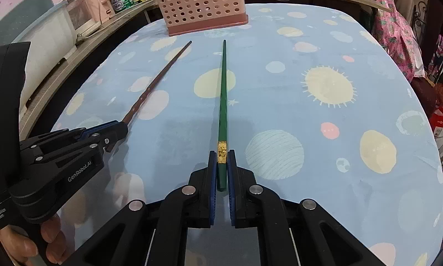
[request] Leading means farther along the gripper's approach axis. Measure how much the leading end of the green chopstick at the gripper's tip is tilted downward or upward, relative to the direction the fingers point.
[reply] 32 degrees upward
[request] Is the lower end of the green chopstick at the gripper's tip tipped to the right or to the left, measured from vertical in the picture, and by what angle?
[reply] 1 degree to the left
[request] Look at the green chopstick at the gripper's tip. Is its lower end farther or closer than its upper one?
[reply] closer
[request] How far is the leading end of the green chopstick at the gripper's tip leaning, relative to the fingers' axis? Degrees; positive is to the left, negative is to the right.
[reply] -1
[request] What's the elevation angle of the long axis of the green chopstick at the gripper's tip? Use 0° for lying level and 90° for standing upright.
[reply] 4 degrees
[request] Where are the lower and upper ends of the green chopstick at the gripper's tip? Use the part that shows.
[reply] (221,191) and (224,40)
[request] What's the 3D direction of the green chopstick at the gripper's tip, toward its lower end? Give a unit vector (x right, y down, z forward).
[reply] [-0.02, 0.79, -0.61]
